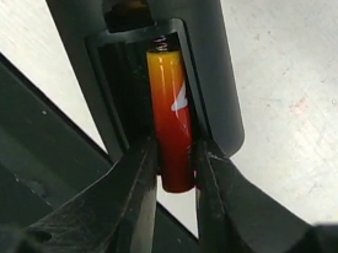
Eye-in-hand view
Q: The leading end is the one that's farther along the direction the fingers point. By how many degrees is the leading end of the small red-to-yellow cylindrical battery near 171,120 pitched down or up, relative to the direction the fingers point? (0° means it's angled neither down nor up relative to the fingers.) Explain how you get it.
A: Ends: upper 163,48; lower 179,192
Axis, lower to upper (right, down, forward): (-0.10, -0.88, -0.47)
Fingers: (0.02, -0.82, 0.58)
Result: 64° up
